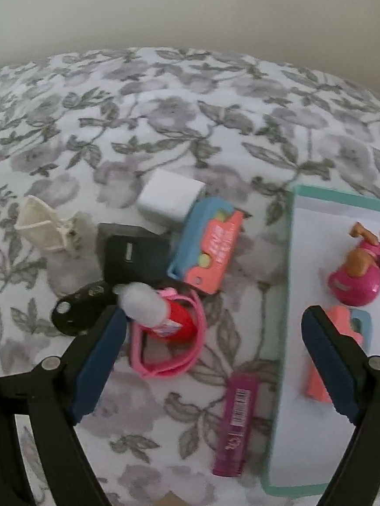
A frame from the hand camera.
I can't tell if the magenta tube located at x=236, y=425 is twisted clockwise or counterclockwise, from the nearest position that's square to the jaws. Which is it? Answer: CW
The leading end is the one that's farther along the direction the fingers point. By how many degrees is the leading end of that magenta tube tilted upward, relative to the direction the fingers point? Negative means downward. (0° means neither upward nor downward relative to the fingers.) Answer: 48
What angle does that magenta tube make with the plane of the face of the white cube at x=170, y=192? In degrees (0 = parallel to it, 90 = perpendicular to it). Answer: 1 degree
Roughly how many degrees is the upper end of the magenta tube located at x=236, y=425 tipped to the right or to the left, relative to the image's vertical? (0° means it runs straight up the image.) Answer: Right by 8 degrees
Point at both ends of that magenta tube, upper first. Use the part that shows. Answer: x=242, y=371 and x=227, y=477
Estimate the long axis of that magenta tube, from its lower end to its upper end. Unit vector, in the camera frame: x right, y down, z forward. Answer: x=0.16, y=-0.91, z=0.39
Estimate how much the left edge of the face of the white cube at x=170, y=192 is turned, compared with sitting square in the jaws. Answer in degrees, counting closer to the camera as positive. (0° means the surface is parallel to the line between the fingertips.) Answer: 2
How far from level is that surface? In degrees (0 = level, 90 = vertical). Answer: 3 degrees
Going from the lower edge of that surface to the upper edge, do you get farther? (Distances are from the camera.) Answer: Yes
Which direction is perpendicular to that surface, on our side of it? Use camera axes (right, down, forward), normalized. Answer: x=-0.02, y=-0.37, z=-0.93
